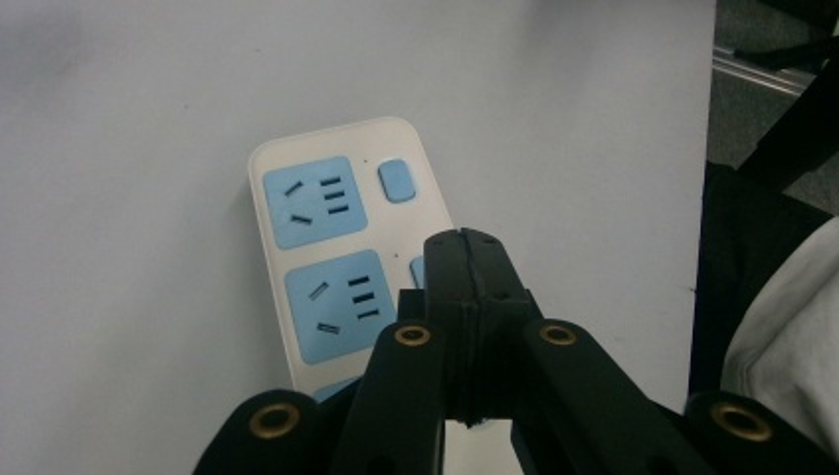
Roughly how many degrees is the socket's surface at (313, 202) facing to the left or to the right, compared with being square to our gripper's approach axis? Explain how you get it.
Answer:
Normal (right, down, forward): (0.07, -0.39, -0.92)
Fingers: (0.00, -0.30, 0.95)
Result: Right by 6°.
